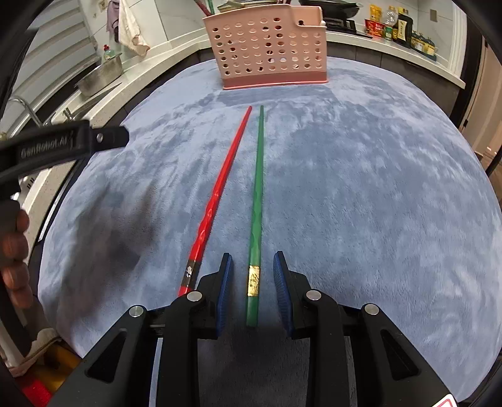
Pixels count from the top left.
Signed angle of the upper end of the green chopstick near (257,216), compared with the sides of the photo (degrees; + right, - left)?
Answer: 3
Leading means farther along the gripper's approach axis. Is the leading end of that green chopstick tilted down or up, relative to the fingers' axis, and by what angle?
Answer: 43° up.
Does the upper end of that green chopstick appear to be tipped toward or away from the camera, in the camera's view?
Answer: Away from the camera.
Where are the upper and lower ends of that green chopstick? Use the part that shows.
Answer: (261,105) and (251,326)
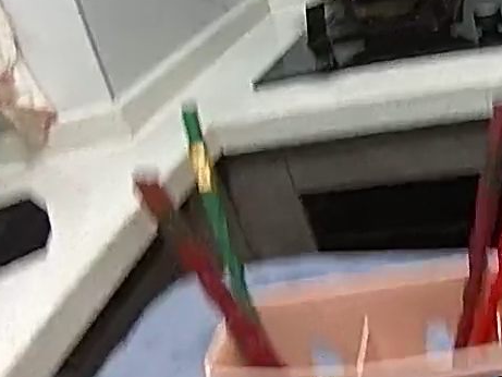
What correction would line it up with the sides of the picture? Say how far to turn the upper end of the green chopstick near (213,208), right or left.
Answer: Turn it 16° right.
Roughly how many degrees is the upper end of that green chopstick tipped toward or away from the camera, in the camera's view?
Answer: 3° toward the camera.
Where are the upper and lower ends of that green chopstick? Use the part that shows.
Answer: (185,104) and (245,310)
